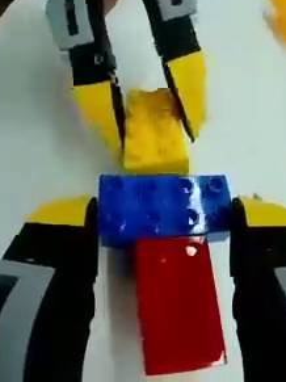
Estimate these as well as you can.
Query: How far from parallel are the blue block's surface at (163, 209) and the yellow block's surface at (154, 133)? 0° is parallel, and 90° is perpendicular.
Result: 8°
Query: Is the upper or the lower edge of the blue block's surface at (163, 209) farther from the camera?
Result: upper
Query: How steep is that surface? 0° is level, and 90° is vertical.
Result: 5°
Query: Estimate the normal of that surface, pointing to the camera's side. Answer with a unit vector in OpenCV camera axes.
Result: [0.01, -0.39, -0.92]
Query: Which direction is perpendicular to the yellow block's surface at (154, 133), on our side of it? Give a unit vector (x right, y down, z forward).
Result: [-0.12, -0.41, -0.91]
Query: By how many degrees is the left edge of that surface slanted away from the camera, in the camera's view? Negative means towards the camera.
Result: 6
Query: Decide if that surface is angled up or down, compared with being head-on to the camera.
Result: up
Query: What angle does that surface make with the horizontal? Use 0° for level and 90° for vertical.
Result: 12°
